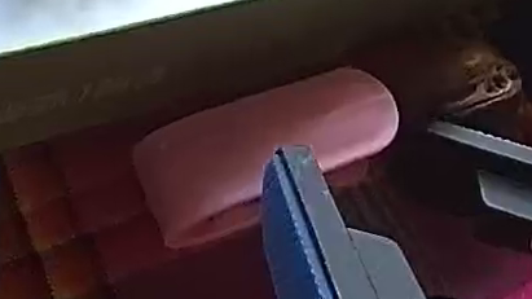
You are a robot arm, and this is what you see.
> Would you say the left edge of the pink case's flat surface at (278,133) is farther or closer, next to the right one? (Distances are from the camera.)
closer
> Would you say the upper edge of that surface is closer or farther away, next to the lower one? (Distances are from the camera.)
farther away
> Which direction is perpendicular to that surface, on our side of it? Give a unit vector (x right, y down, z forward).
[0.27, -0.38, -0.88]
